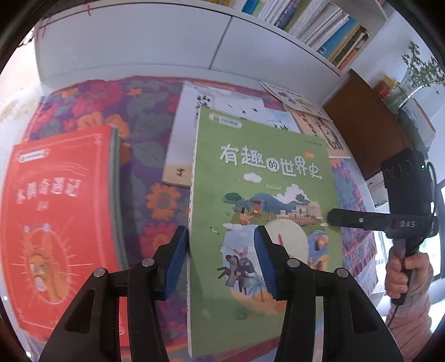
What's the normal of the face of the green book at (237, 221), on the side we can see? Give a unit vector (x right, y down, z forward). (0.31, -0.37, -0.88)
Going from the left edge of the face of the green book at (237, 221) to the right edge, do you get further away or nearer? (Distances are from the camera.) Further away.
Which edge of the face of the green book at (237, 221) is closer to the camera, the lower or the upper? Lower.
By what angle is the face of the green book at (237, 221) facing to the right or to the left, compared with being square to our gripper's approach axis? 20° right.
